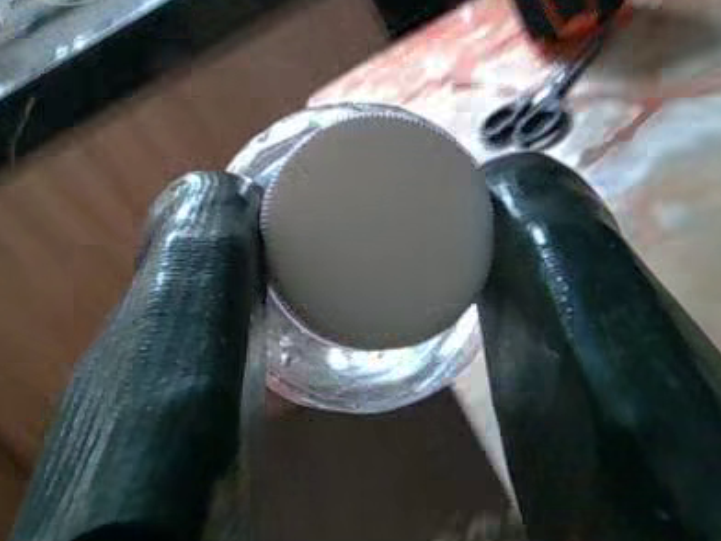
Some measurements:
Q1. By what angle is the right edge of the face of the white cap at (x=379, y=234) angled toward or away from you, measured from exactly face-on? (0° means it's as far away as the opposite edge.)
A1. 4 deg away

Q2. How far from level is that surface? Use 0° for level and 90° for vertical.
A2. 54 deg

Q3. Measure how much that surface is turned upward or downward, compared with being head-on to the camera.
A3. 6 deg up

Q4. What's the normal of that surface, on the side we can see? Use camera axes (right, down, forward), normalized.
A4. [0.04, -0.06, -1.00]

